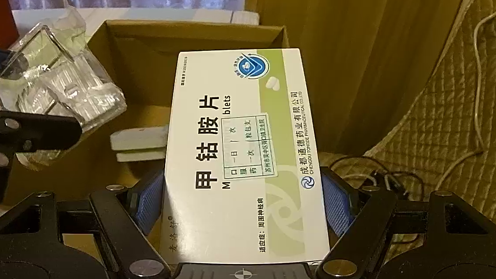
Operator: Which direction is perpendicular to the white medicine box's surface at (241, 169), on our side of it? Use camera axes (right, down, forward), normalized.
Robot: (-0.02, -0.49, -0.87)
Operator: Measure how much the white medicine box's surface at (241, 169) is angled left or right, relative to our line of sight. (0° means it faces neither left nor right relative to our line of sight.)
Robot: 2 deg left.
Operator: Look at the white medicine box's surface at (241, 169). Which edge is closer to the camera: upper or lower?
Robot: Lower.
